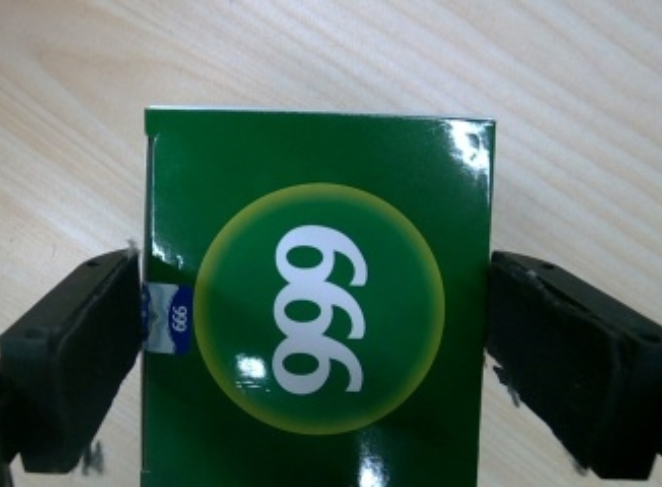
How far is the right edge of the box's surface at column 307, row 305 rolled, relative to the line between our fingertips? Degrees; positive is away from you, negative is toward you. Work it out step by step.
Normal (right, down, forward): [0.11, 0.06, -0.99]
Line between the fingertips: [0.99, 0.01, 0.14]
Result: -2
